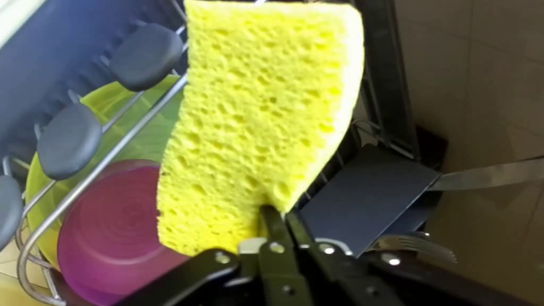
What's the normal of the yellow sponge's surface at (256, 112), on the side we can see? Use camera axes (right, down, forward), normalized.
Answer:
[-0.25, 0.29, -0.92]
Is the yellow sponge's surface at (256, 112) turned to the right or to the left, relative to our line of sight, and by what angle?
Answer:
17 deg to the left
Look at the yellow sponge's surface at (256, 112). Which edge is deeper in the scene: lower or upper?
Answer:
the lower edge
